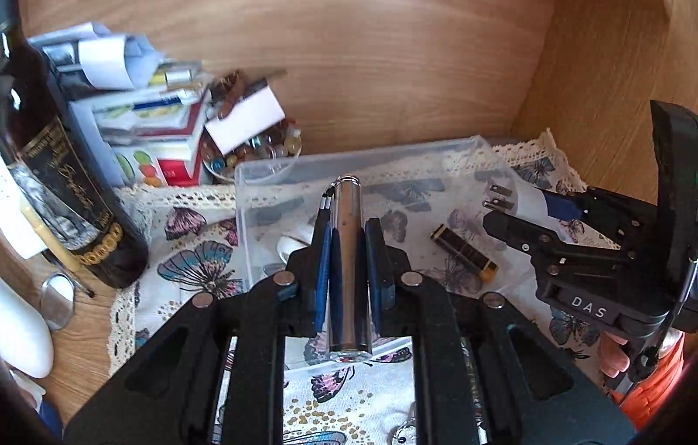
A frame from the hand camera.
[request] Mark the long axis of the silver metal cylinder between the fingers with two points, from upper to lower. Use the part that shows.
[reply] (345, 175) and (350, 361)
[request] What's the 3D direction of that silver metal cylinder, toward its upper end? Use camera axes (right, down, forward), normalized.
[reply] x=-0.02, y=-0.72, z=0.70
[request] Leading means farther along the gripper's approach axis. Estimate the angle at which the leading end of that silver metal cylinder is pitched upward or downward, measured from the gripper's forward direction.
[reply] Up by 17 degrees.
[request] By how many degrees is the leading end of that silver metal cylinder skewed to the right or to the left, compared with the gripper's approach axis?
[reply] Left by 1 degree.
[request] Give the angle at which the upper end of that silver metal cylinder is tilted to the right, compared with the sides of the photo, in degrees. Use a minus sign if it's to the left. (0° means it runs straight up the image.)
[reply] -2
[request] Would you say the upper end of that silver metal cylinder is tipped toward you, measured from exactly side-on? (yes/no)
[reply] No.
